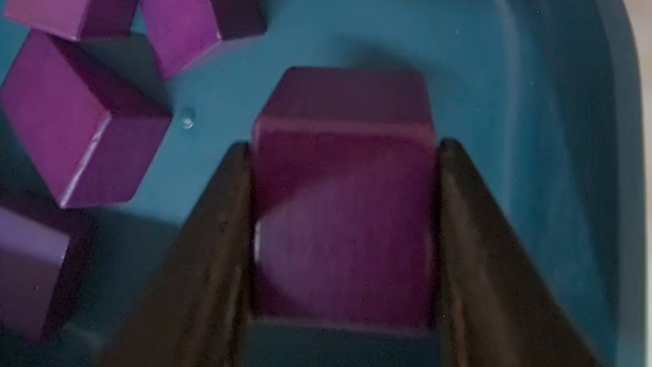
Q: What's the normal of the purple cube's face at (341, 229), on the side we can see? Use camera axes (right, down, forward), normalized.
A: [-0.10, 0.39, -0.92]
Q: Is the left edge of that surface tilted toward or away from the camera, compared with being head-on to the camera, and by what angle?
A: away by 5°
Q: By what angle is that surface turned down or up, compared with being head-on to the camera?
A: down by 26°
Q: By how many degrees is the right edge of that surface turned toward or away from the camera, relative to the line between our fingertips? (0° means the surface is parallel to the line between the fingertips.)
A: toward by 4°
